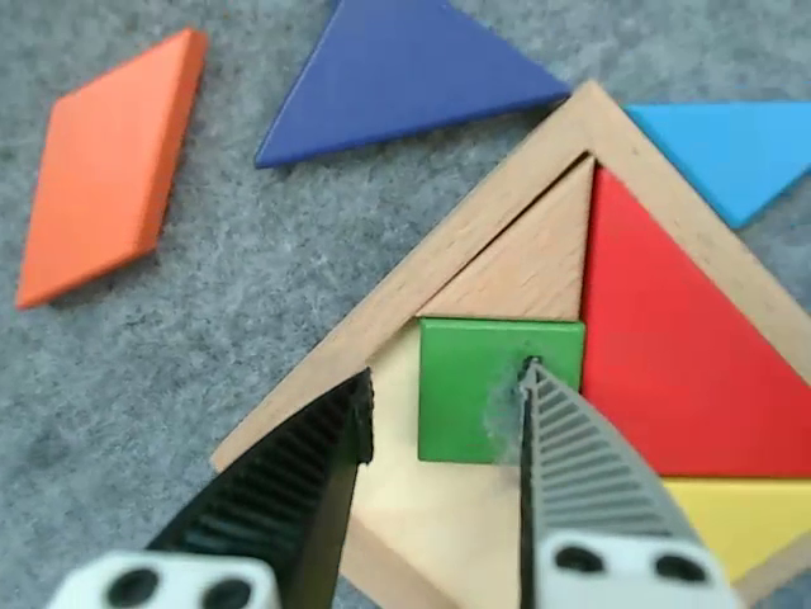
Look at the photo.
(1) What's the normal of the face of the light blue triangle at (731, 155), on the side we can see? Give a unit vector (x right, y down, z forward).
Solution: (-0.09, 0.25, -0.96)
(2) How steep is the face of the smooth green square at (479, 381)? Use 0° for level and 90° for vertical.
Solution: 1 degree
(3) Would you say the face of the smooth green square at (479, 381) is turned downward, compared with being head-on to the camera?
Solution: Yes
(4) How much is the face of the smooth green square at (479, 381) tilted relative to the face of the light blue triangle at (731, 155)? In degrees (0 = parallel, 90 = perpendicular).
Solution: 1 degree
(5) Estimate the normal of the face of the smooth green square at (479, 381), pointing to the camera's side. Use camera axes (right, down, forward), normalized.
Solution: (-0.08, 0.27, -0.96)
